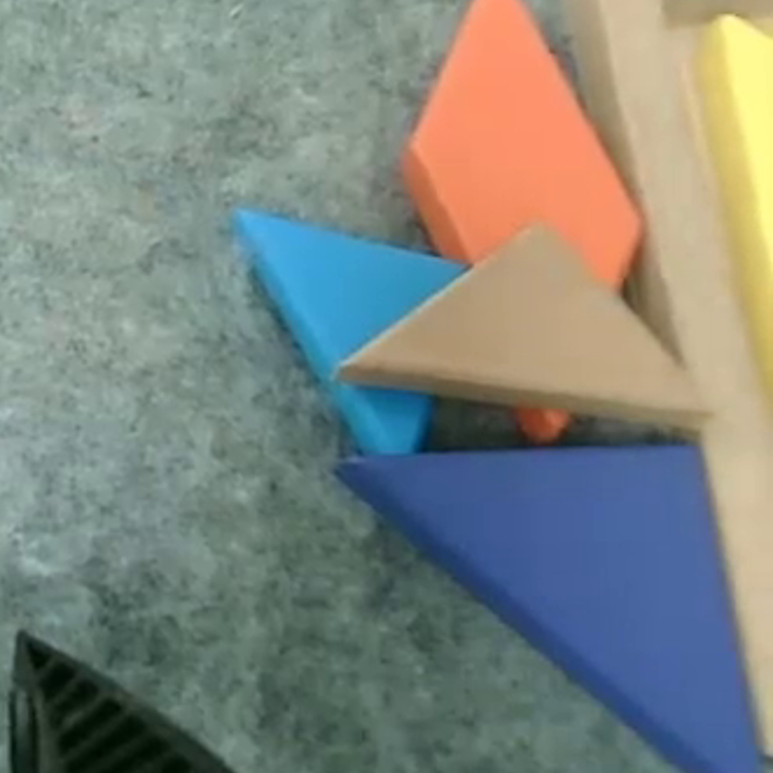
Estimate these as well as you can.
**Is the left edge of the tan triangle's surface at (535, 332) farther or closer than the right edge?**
closer

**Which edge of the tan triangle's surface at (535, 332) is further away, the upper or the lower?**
upper

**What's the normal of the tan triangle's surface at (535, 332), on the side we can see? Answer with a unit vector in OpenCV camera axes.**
[0.28, -0.38, -0.88]

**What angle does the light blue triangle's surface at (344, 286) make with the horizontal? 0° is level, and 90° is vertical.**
5 degrees

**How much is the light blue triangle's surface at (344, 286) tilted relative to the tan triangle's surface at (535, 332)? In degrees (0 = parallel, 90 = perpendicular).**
2 degrees

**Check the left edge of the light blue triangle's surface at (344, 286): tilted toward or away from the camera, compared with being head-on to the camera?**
toward

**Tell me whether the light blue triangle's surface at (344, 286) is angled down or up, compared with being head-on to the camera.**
up

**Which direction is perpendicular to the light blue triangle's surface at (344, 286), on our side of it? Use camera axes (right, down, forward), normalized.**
[0.31, -0.38, -0.87]

